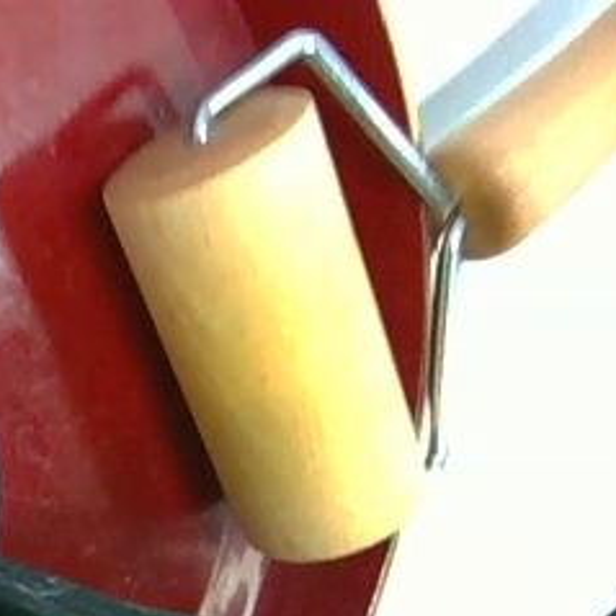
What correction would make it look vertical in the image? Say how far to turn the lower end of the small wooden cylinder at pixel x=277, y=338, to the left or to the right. turn it left by 18 degrees
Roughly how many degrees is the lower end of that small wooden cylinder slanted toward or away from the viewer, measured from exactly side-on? away by 25 degrees
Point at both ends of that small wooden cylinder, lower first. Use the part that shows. x=345, y=555 and x=205, y=116
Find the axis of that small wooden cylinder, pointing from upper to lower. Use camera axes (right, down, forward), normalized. x=0.29, y=0.87, z=0.39
